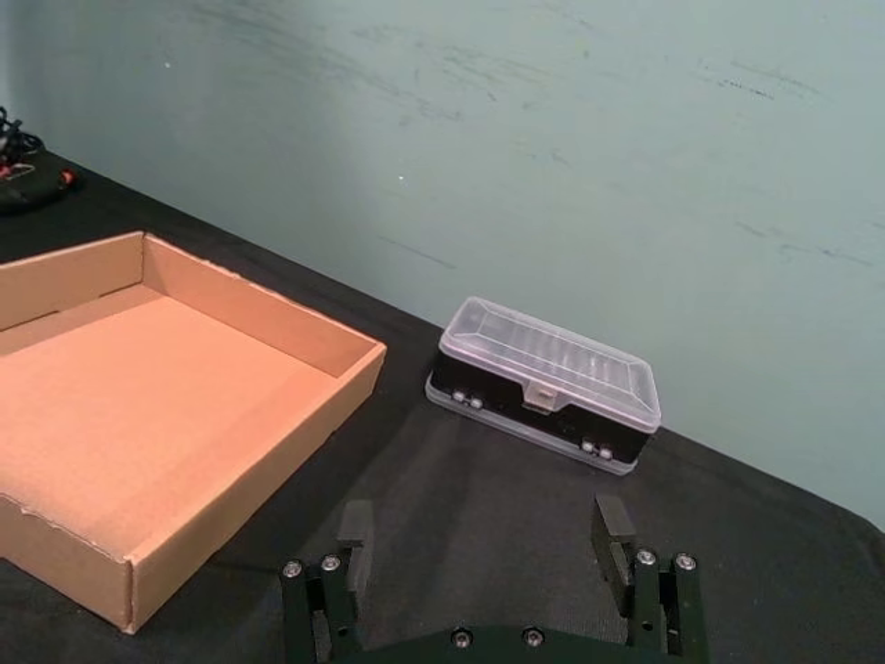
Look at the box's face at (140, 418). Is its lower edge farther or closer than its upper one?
closer

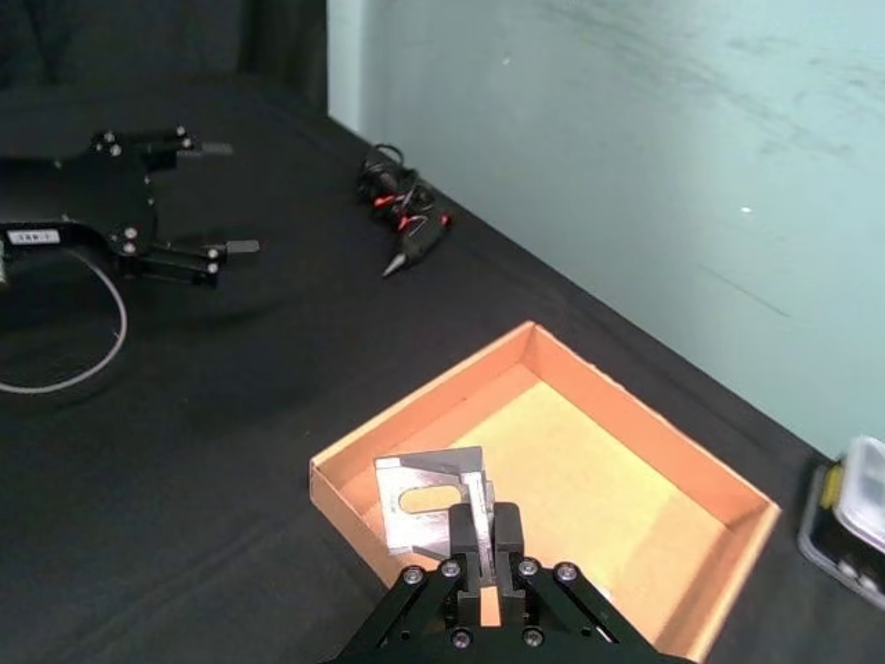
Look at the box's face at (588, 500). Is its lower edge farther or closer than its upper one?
closer

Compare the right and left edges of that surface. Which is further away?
the right edge

